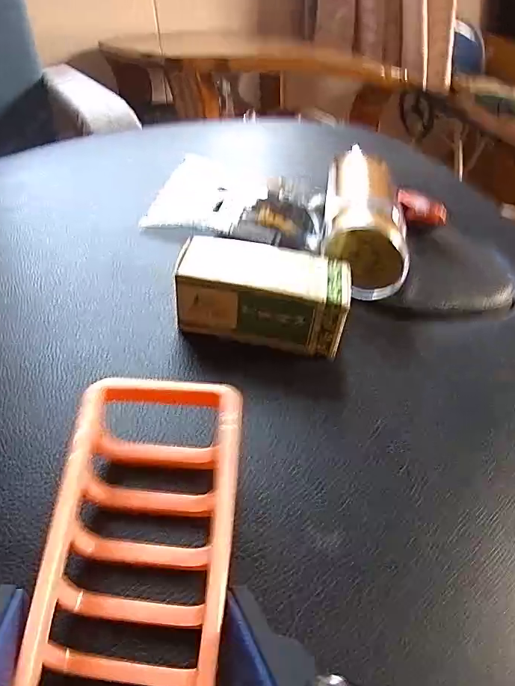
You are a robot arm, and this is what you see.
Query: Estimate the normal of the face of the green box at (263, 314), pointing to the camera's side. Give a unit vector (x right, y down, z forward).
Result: x=-0.16, y=0.61, z=-0.78
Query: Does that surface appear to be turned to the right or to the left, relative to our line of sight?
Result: To the left.
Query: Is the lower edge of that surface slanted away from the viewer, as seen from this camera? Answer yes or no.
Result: Yes.
